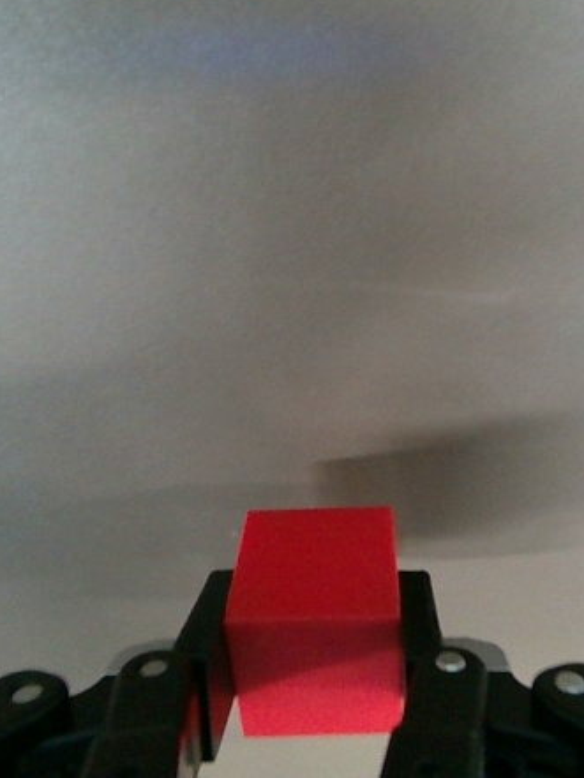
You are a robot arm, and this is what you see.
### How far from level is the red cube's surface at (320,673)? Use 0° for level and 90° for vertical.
9 degrees

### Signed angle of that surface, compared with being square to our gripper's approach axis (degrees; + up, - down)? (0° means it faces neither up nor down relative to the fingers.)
-16

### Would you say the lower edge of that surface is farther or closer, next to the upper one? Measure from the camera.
farther

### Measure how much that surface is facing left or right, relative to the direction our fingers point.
left by 2 degrees

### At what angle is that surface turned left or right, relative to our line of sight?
left by 6 degrees

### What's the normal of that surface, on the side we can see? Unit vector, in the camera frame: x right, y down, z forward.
(-0.12, 0.43, -0.90)

